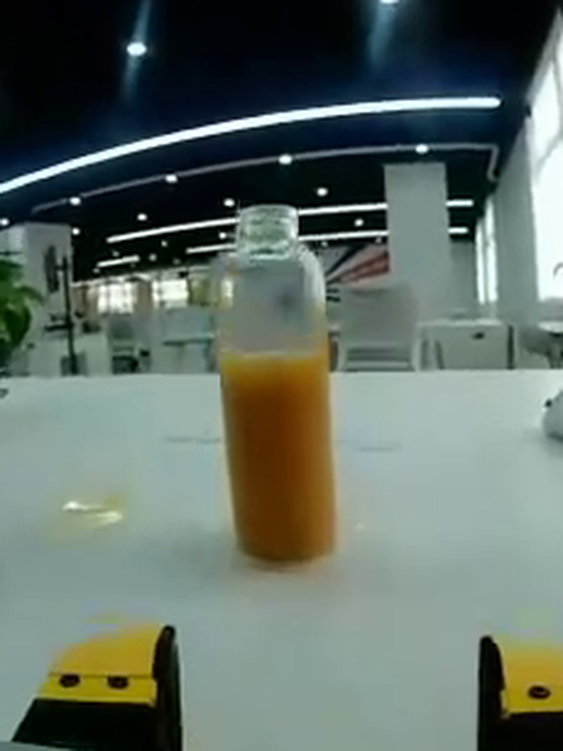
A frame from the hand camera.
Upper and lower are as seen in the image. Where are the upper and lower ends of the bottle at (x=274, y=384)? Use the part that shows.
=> (x=268, y=206) and (x=286, y=562)
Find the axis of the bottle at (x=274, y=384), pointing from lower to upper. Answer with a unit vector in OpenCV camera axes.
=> x=-0.05, y=-0.99, z=-0.12
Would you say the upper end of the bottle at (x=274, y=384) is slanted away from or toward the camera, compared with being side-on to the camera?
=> Toward
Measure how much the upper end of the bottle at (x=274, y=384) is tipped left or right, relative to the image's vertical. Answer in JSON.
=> {"direction": "left", "degrees": 3}
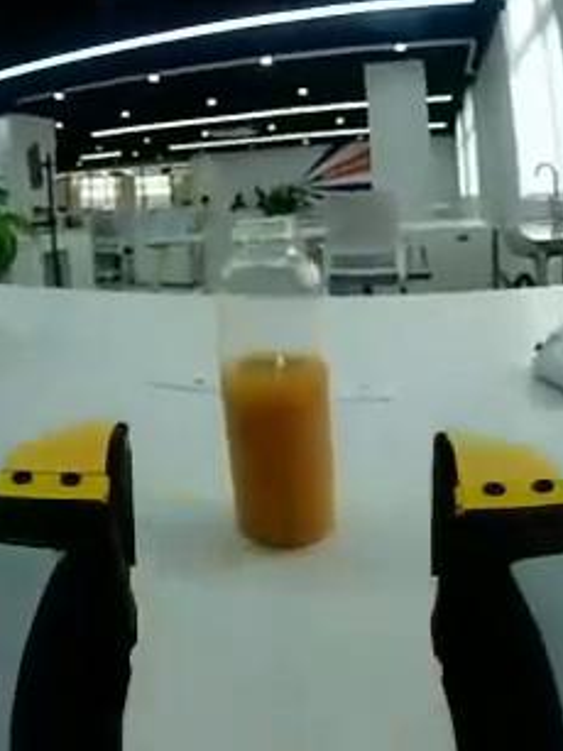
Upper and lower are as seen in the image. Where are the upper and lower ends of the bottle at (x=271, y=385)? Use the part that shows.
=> (x=255, y=220) and (x=290, y=547)
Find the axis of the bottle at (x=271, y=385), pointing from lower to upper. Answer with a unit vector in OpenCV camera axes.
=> x=-0.09, y=-0.95, z=-0.30
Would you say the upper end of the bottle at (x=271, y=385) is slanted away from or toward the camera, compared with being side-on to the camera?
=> Toward
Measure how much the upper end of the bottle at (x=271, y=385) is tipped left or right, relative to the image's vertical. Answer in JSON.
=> {"direction": "left", "degrees": 6}
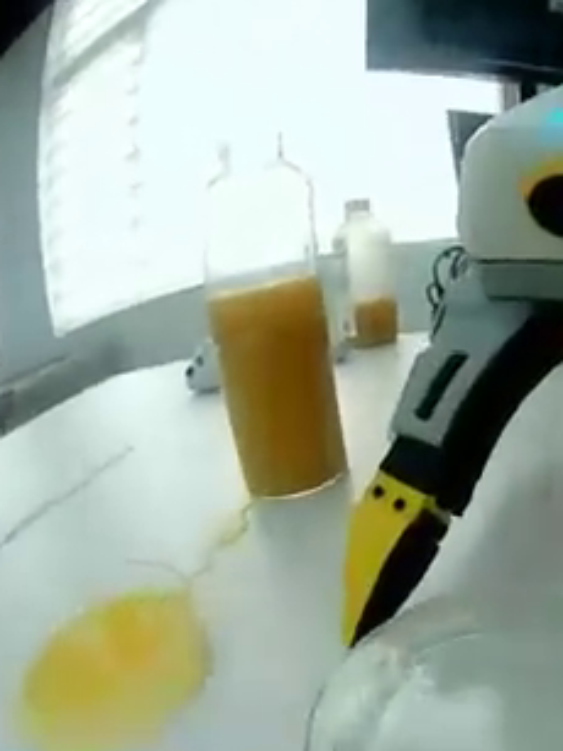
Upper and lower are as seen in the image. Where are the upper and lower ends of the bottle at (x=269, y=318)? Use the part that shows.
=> (x=259, y=143) and (x=297, y=494)
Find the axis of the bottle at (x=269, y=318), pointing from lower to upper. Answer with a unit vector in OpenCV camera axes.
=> x=-0.17, y=-0.98, z=-0.13
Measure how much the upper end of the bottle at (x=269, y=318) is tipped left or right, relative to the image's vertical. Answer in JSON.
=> {"direction": "left", "degrees": 6}
